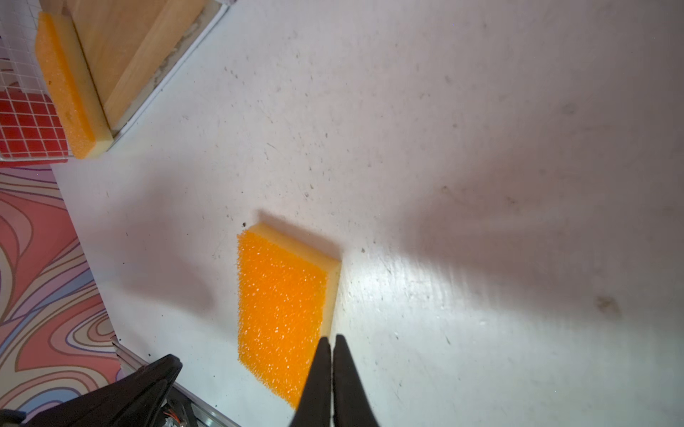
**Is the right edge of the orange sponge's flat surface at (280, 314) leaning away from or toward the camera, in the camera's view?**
toward

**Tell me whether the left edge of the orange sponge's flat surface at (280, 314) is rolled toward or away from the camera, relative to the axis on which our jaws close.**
away

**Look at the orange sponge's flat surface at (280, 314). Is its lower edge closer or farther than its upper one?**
farther

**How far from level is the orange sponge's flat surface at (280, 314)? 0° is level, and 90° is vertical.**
3°

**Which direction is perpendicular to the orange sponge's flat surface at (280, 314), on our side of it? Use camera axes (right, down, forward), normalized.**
[-0.47, 0.23, -0.85]

